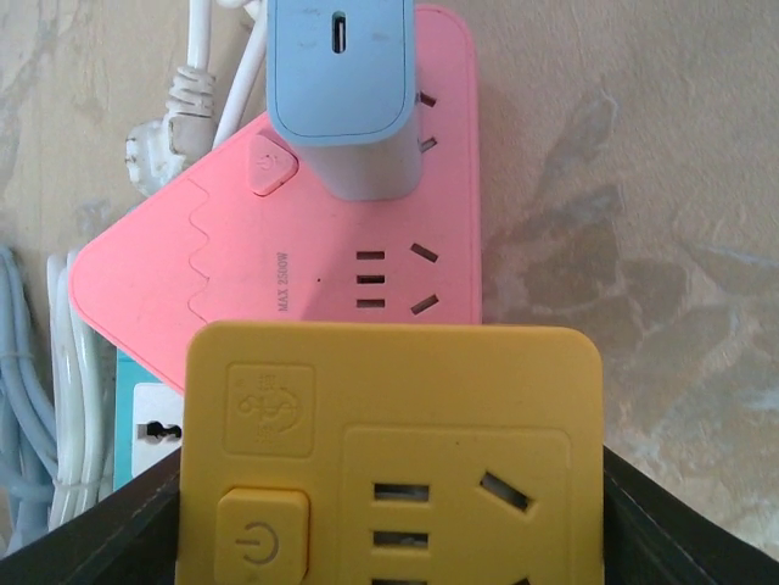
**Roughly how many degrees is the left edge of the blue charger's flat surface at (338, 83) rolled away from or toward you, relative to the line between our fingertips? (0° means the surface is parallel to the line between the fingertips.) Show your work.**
Normal (right, down, forward): [-0.09, 0.03, -1.00]
Line between the fingertips: [1.00, 0.00, -0.01]
Result: 4° away

